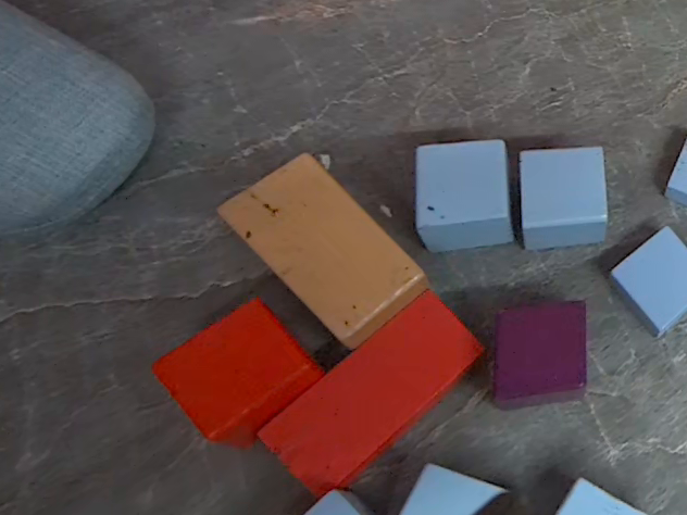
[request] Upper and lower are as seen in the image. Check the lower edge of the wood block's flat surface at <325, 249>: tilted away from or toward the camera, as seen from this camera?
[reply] toward the camera
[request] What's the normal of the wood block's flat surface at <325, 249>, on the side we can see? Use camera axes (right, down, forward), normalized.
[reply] [-0.19, -0.30, -0.93]
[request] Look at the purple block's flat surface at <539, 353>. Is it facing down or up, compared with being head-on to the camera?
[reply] up
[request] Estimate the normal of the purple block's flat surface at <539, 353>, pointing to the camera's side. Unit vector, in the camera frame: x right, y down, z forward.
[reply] [-0.19, -0.29, -0.94]
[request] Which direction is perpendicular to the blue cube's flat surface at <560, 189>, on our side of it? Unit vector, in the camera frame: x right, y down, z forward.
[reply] [-0.21, -0.27, -0.94]
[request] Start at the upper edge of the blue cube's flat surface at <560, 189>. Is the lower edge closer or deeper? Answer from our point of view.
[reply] closer
